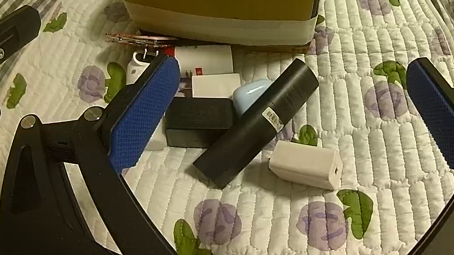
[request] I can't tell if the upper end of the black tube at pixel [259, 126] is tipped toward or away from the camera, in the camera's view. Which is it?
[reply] away
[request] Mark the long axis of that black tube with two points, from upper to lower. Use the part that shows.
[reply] [312, 68] and [204, 180]
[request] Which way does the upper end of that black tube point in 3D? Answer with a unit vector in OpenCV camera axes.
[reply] [0.70, -0.70, 0.16]
